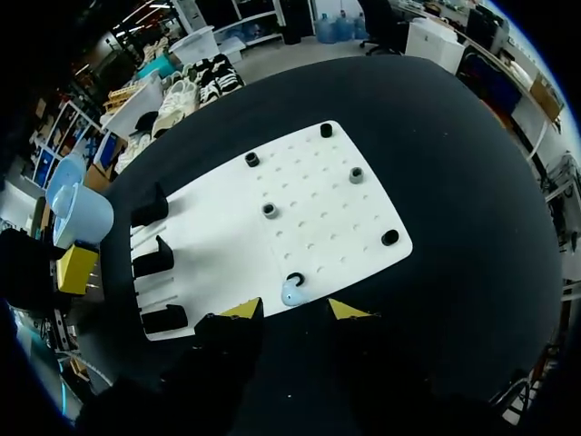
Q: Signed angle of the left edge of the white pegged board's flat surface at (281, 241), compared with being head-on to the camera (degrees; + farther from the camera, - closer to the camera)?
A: 13
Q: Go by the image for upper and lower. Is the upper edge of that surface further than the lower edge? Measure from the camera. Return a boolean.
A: true
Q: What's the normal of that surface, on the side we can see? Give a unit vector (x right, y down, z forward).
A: (-0.18, -0.32, -0.93)
